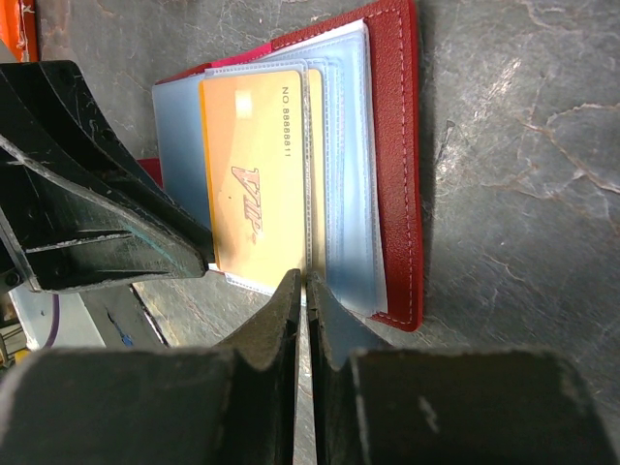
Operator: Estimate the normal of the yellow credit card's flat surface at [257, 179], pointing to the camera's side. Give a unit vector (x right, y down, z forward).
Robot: x=-0.59, y=0.26, z=-0.76
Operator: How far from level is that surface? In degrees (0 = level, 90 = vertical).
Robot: 7 degrees
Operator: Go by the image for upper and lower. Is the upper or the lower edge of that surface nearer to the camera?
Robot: upper
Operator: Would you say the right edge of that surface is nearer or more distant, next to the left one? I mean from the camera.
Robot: nearer
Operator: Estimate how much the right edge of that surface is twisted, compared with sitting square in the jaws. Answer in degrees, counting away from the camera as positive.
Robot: -37
